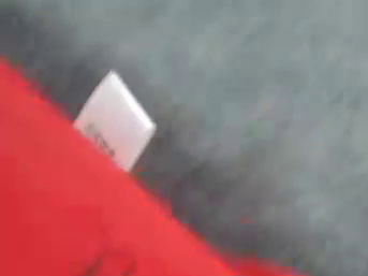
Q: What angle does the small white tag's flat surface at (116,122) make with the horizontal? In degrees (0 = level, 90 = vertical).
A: 1 degree
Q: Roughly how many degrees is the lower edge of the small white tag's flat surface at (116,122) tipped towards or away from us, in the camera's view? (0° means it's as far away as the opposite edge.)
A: 18 degrees towards us
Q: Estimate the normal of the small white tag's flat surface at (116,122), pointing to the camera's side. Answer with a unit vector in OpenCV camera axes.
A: (0.15, -0.29, -0.94)
